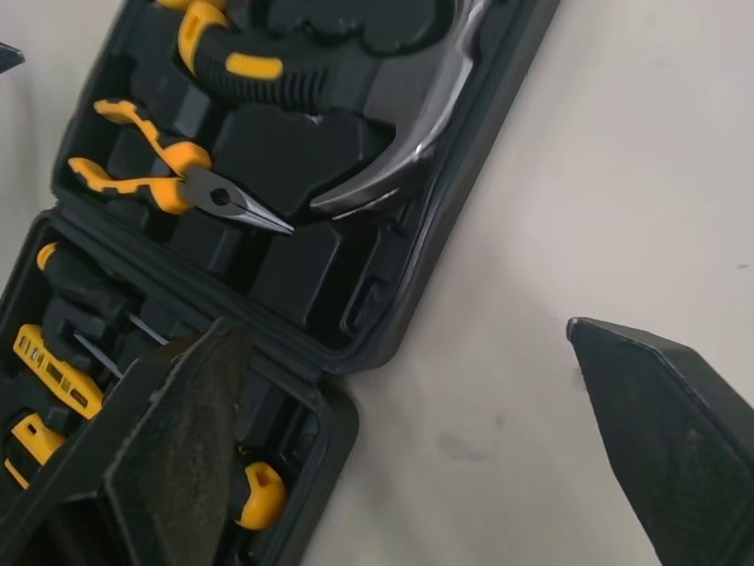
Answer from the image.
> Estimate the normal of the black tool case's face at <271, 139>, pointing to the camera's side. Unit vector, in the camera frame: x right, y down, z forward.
(-0.40, -0.15, -0.90)
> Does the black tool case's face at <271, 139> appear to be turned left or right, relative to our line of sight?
left
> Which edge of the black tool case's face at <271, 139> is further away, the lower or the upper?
upper
